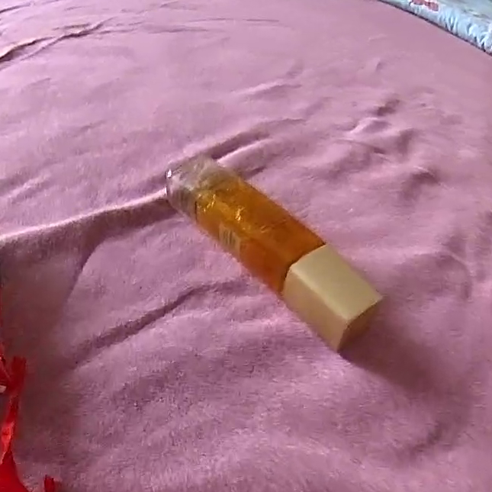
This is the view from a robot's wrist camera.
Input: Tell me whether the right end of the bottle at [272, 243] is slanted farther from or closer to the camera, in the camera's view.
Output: Closer.
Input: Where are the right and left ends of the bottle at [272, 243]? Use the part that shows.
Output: [363, 331] and [171, 167]
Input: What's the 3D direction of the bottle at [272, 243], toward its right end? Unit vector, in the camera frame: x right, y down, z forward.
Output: (0.66, 0.59, -0.46)
